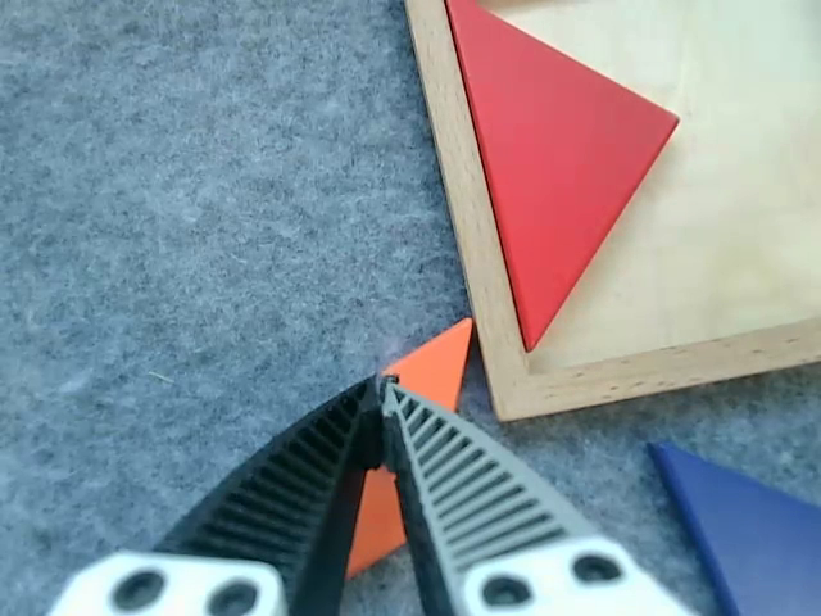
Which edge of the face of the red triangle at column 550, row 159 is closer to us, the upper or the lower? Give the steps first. Normal (right, down, forward): x=-0.07, y=-0.18, z=-0.98
Result: The lower edge
